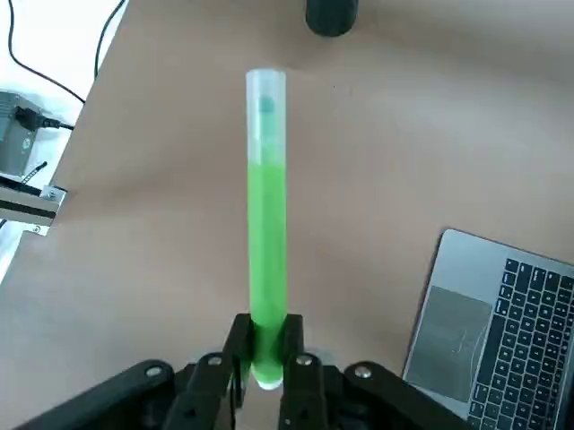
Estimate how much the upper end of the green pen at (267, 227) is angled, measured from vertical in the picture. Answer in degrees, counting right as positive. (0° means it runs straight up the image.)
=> -1
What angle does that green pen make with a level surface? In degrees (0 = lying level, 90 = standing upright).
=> 18°
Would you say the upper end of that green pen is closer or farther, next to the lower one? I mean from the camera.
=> Closer
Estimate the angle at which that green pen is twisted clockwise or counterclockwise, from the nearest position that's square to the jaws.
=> 0°
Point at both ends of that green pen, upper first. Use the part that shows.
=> (265, 69) and (269, 389)
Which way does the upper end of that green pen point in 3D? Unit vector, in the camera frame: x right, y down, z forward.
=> [0.00, -0.99, -0.14]
